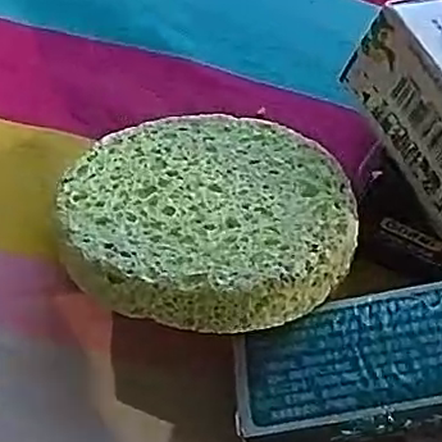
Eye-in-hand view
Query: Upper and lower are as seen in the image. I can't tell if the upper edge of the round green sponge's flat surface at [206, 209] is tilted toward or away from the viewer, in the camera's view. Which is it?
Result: Away.
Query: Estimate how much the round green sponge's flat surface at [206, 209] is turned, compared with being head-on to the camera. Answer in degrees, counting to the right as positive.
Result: 1
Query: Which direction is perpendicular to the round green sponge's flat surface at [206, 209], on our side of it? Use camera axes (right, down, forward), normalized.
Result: [0.02, -0.79, -0.61]
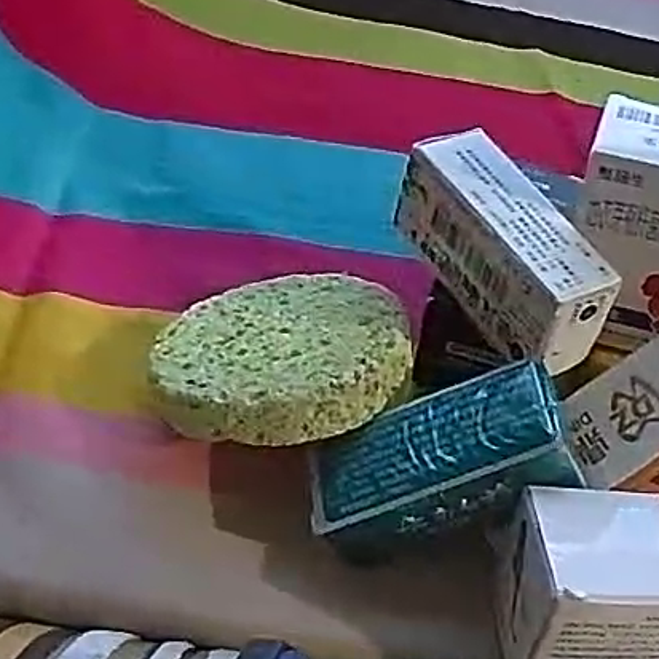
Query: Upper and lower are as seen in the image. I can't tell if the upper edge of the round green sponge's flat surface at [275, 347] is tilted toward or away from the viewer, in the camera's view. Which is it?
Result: Away.
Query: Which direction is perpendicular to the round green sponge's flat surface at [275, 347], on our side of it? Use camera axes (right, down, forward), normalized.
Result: [-0.14, -0.88, -0.46]
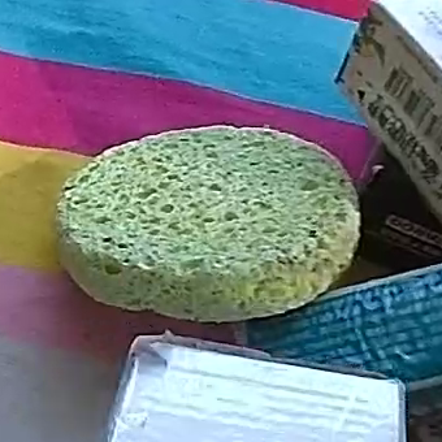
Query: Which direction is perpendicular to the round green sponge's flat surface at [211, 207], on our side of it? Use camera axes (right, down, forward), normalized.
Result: [-0.04, -0.85, -0.53]
